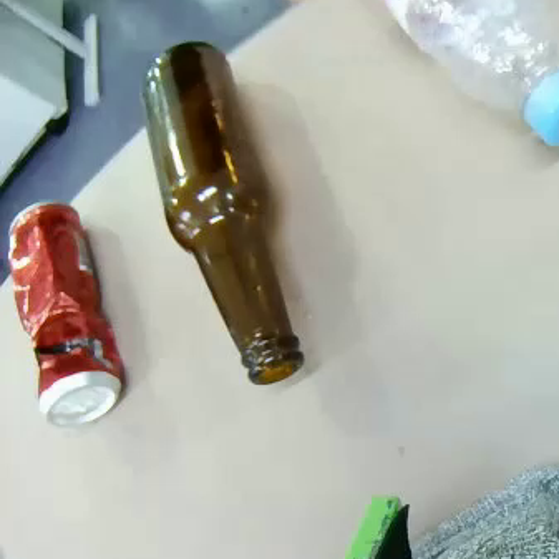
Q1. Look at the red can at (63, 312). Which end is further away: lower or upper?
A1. upper

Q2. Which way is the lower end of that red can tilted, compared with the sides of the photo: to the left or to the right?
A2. right

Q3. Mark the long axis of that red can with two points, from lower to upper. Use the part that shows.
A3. (98, 418) and (38, 204)

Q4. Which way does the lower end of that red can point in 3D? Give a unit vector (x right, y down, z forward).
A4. (0.40, 0.85, -0.36)

